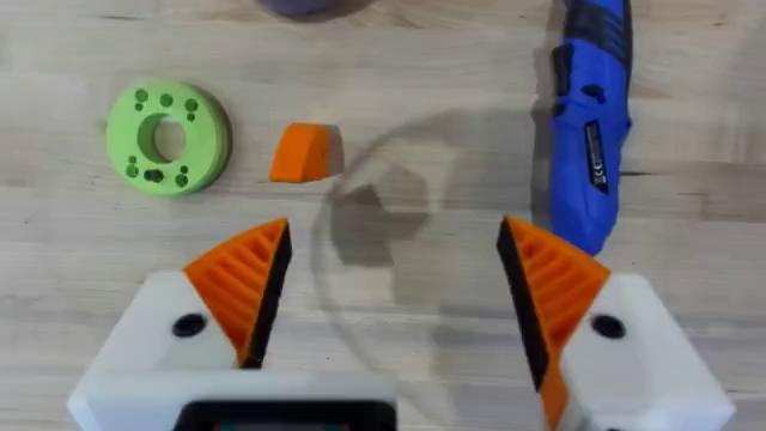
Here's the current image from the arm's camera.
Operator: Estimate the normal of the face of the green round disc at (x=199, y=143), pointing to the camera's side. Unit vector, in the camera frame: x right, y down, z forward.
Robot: [-0.04, 0.12, -0.99]
